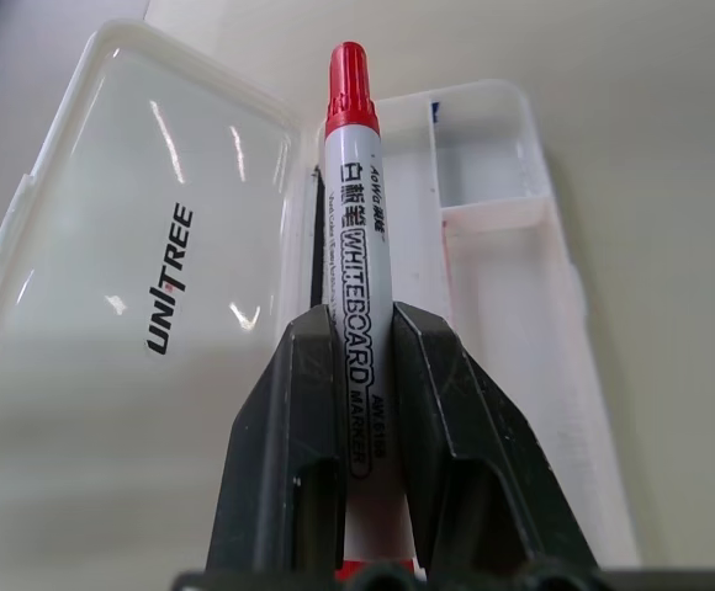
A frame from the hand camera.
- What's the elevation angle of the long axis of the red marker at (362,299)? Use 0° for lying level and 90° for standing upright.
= 4 degrees
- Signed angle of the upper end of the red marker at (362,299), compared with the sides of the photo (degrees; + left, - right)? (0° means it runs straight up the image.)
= 4
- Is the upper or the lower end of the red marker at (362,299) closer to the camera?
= lower
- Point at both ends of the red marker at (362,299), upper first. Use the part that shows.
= (345,42) and (378,559)
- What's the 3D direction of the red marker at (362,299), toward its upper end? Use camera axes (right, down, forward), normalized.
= x=-0.05, y=-0.90, z=0.43
